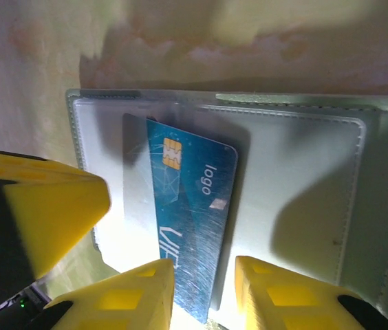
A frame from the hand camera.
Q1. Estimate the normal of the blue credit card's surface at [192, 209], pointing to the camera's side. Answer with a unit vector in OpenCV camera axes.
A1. (-0.59, 0.28, -0.76)

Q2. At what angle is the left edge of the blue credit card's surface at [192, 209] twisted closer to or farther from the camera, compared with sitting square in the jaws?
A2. Farther by 35 degrees.

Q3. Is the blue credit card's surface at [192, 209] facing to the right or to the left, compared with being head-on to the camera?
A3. Left.

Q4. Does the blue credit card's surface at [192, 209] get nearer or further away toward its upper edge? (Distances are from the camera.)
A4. Nearer.

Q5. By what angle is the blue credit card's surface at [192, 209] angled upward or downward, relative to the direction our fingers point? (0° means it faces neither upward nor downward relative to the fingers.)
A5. Up by 6 degrees.

